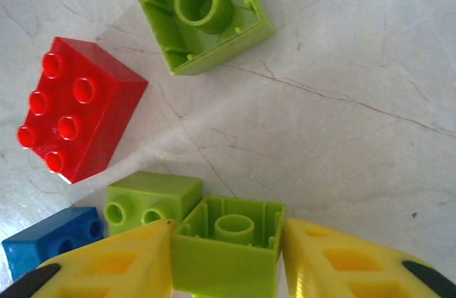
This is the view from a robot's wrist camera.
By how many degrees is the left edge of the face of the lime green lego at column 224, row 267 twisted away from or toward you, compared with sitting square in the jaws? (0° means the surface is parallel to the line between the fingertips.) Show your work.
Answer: Normal (right, down, forward): x=-0.27, y=0.12, z=-0.96
Line between the fingertips: x=1.00, y=-0.01, z=0.00
Result: 16° away
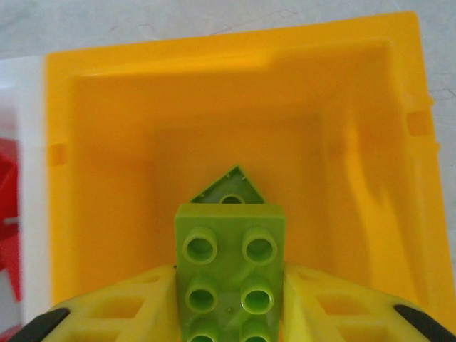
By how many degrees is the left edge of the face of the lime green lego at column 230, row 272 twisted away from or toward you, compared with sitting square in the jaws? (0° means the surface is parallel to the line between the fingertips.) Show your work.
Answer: Normal (right, down, forward): x=-0.01, y=0.18, z=-0.98
Line between the fingertips: x=1.00, y=-0.01, z=0.00
Result: 1° away
